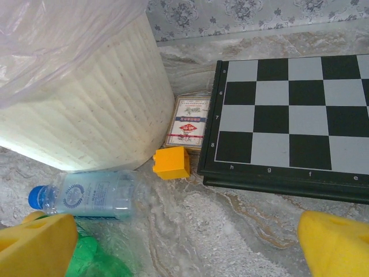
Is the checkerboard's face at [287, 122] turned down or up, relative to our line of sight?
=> up
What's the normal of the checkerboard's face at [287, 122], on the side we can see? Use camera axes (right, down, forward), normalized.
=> (-0.26, -0.48, -0.84)
